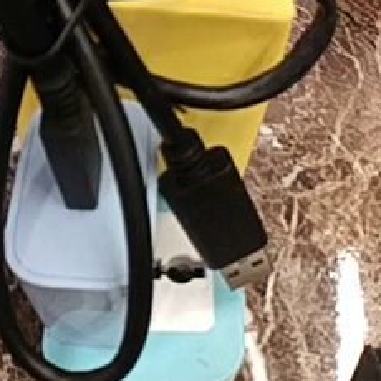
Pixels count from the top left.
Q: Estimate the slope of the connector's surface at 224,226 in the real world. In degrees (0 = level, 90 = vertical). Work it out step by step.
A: Normal (right, down, forward): [0.24, 0.62, -0.75]
Up: [0.05, -0.54, -0.84]
Result: 72 deg.
